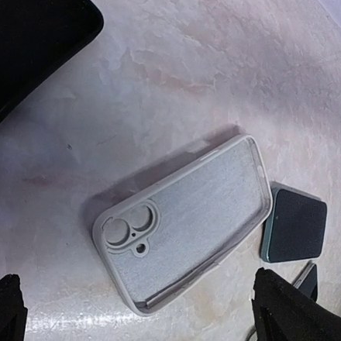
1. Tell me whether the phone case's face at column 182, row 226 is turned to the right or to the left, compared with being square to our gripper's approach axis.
Right.
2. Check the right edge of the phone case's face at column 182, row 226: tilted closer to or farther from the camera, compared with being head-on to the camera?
Farther.
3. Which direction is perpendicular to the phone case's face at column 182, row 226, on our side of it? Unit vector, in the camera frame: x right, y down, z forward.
x=0.60, y=-0.04, z=-0.80
